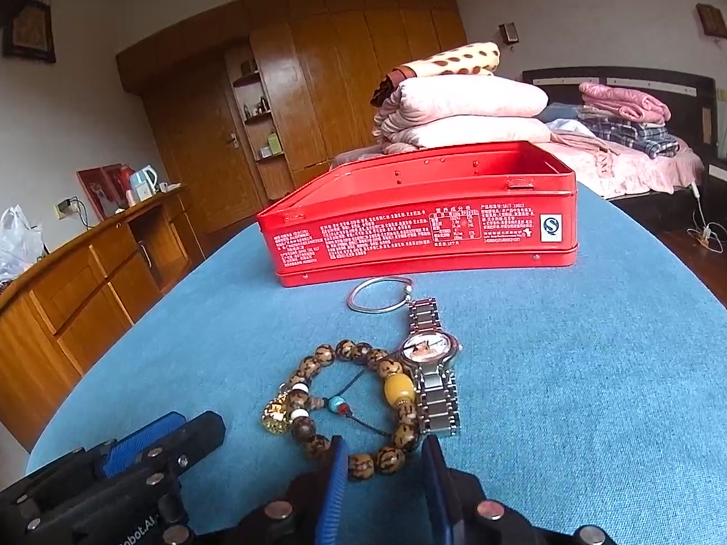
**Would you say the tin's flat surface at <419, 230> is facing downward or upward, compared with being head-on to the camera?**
Downward.

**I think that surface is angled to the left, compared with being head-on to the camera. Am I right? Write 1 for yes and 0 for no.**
1

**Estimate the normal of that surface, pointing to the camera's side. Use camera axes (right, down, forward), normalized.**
(-0.28, 0.46, -0.84)

